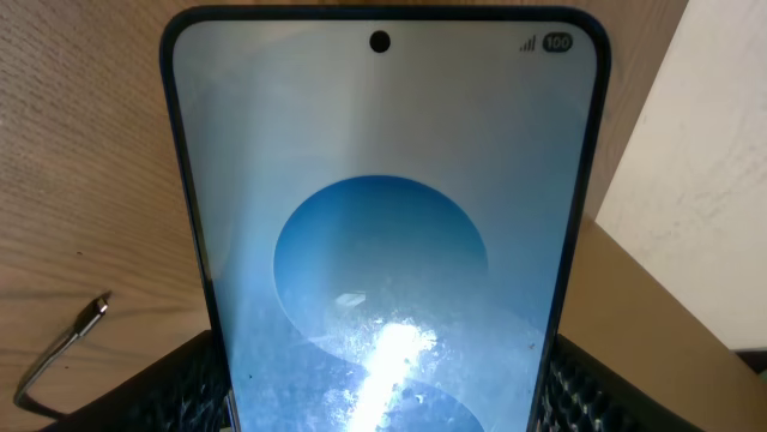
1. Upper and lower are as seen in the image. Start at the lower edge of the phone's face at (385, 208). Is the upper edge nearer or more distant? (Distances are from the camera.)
Nearer.
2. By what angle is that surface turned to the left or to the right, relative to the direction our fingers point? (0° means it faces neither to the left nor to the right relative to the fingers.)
3 degrees left.
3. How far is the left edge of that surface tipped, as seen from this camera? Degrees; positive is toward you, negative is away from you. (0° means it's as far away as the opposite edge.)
-3
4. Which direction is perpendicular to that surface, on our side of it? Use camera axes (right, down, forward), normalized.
[-0.05, 0.36, -0.93]
